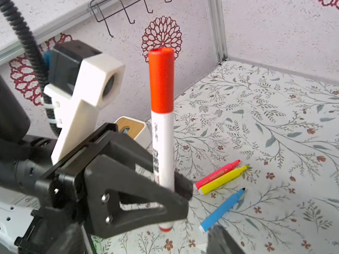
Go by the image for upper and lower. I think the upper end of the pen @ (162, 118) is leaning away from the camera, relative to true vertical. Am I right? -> yep
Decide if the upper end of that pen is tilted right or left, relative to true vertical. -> right
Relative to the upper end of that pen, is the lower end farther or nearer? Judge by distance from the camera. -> farther
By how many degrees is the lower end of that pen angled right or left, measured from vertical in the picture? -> 0 deg
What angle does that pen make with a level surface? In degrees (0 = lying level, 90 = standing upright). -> 68 deg
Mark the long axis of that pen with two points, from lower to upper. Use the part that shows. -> (163, 190) and (162, 47)
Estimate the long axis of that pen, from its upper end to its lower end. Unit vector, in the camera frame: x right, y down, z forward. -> x=-0.01, y=0.89, z=0.45
